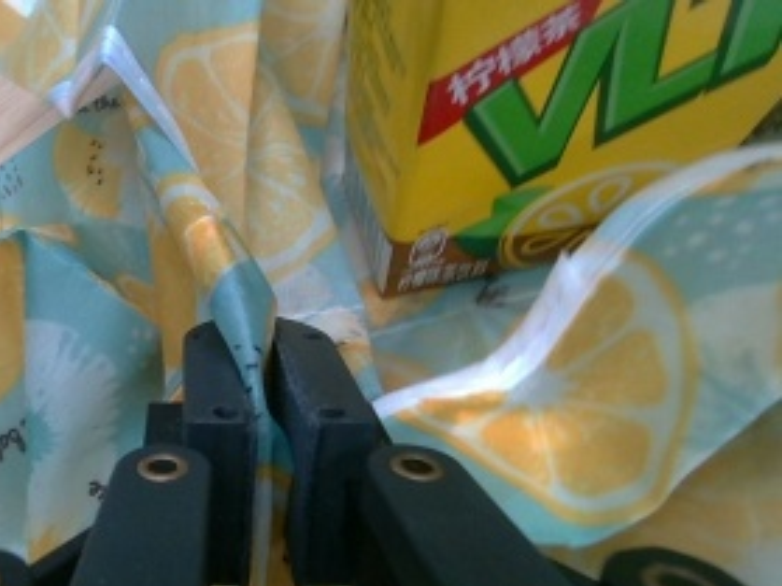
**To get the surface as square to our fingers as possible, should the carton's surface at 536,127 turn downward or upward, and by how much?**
turn it 43 degrees up

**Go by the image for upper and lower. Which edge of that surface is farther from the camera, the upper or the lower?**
lower

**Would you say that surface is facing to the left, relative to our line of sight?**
no

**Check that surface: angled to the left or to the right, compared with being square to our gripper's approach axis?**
right

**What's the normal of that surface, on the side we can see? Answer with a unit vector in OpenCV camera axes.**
(0.26, 0.83, -0.49)

